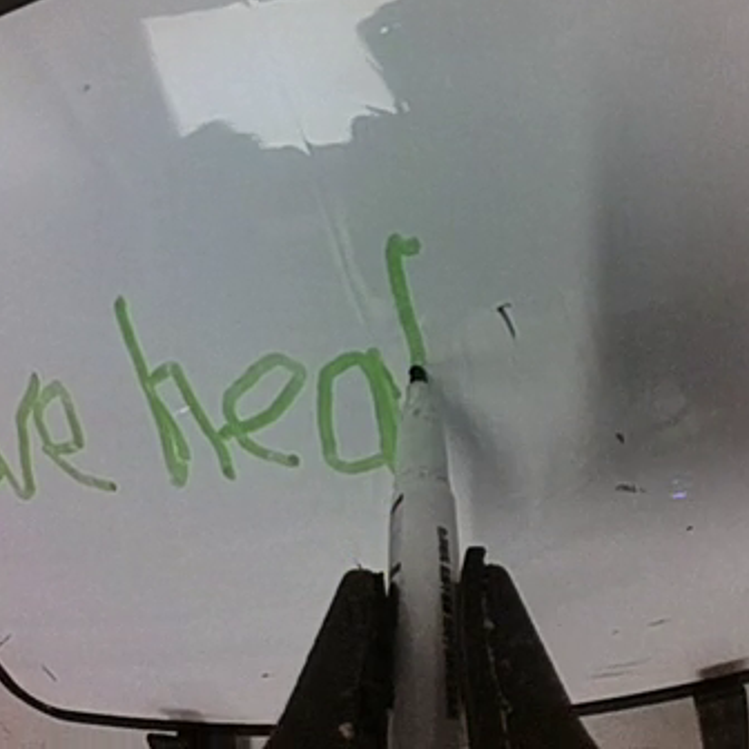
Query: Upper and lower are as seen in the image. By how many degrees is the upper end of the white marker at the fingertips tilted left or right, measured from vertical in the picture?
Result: 0°
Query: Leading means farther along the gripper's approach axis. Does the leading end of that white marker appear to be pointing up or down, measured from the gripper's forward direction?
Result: Down
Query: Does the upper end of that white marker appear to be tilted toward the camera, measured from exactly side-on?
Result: No
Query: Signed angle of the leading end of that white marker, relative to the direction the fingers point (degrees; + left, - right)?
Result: 0
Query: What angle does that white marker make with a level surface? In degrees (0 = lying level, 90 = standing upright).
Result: 41°
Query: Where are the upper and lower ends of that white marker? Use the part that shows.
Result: x=423, y=366 and x=423, y=748
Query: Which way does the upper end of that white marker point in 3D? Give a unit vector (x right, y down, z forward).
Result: [0.06, -0.37, 0.93]
